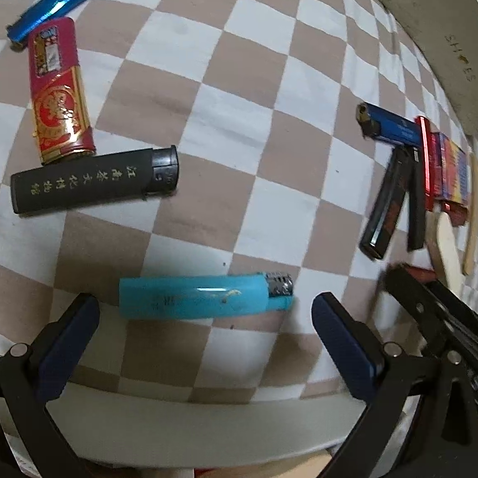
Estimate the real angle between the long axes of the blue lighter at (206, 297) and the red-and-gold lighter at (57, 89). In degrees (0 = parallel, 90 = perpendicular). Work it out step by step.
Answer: Ends: right (293, 291); left (119, 298)
Axis, left to right (right, down, forward): (0.94, 0.00, 0.34)
Other ends: upper (53, 19); lower (69, 160)
Other axis, lower to upper: (-0.22, -0.94, -0.25)
Result: 73 deg.
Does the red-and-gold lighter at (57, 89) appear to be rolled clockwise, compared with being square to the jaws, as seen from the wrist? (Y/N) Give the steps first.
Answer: Ends: upper (53, 19); lower (69, 160)
Axis, lower to upper (right, down, forward): (-0.22, -0.94, -0.25)
Fingers: (-0.14, -0.33, 0.93)
Result: N
